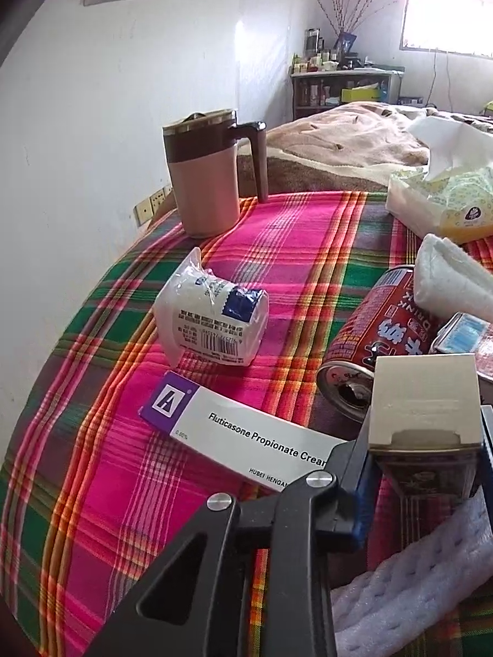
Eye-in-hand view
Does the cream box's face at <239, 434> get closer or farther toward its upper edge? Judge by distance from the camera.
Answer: Farther
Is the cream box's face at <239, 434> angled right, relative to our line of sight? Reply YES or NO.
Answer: NO
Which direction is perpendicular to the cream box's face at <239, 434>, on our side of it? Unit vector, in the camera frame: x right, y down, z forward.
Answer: [-0.28, -0.70, -0.66]
